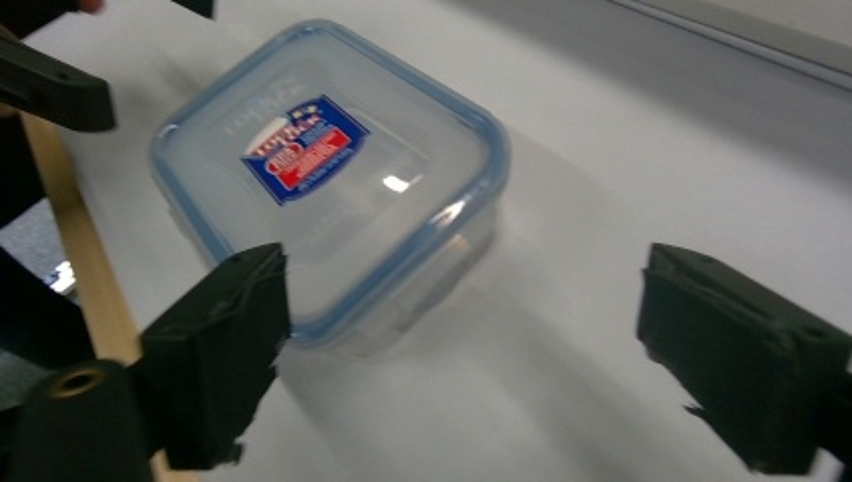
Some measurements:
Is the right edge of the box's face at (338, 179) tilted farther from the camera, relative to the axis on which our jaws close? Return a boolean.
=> False
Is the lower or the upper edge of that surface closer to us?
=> The lower edge.
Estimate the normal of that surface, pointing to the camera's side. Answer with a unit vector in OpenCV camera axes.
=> (-0.23, -0.45, -0.86)
